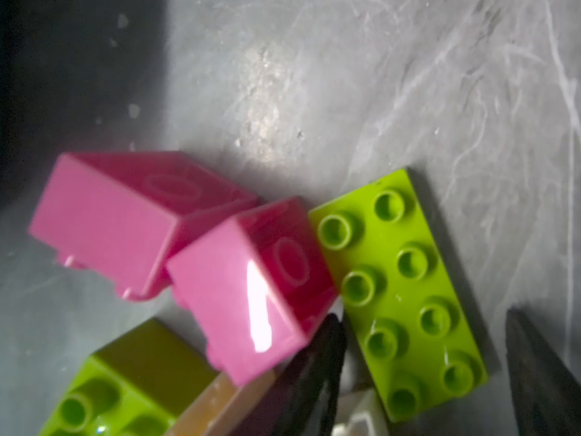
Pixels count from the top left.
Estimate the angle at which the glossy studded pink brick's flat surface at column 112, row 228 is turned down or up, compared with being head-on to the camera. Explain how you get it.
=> Normal (right, down, forward): (-0.38, 0.18, -0.90)
Result: 13° down.
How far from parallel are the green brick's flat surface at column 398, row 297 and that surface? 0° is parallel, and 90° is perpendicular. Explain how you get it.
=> Normal (right, down, forward): (-0.37, 0.17, -0.91)
Other normal: (-0.38, 0.18, -0.90)
Result: 1°.
